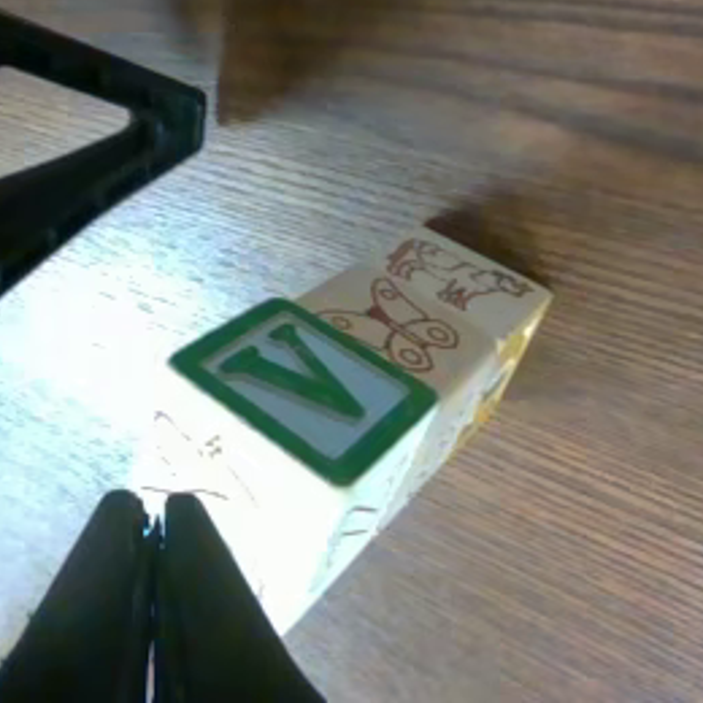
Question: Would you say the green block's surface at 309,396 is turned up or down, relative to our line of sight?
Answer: up

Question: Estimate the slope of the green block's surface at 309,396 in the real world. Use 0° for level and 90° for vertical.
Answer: 89°

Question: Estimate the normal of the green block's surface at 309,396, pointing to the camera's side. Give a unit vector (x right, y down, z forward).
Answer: x=0.32, y=-0.76, z=-0.56

